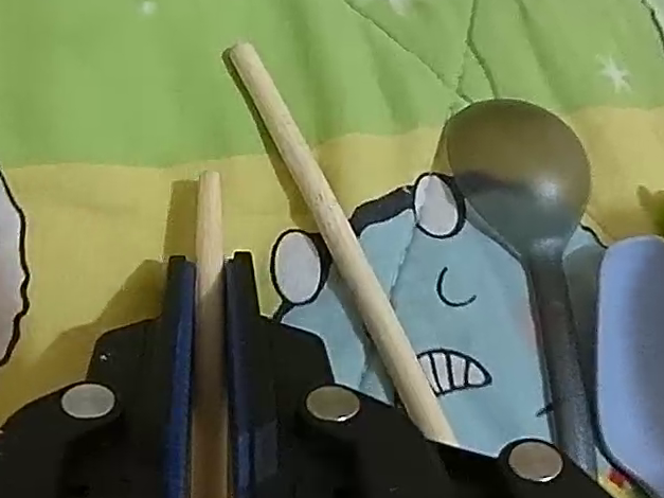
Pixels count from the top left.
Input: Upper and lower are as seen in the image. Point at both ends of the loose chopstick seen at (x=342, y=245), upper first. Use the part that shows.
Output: (x=237, y=44) and (x=441, y=447)
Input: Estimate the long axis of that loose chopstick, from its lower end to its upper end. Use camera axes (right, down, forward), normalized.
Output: (-0.43, -0.86, 0.26)
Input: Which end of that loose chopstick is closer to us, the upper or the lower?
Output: Lower
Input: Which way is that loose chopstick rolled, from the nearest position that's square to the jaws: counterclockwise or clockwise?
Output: Counterclockwise
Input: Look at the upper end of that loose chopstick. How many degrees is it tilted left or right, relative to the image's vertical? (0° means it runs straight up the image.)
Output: 27° left
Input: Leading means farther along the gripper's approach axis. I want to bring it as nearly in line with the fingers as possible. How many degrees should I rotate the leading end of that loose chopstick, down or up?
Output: Turn it 41° down
